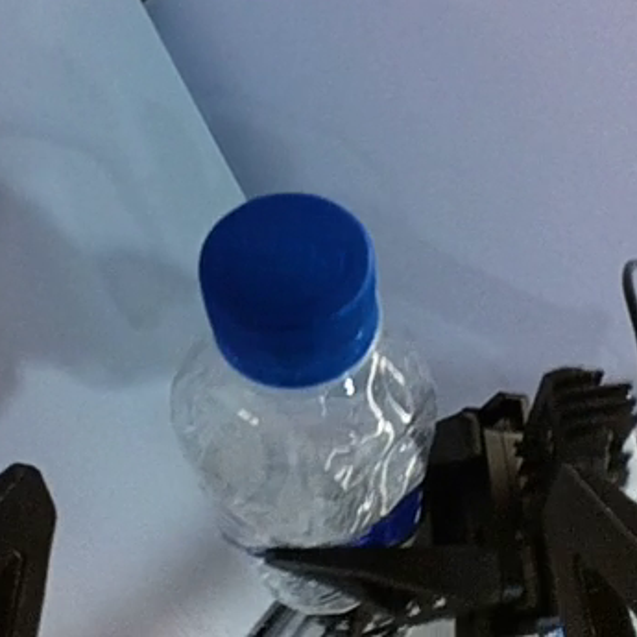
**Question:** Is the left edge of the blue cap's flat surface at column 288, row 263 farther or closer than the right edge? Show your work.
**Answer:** Normal (right, down, forward): (-0.08, -0.45, -0.89)
Result: Farther.

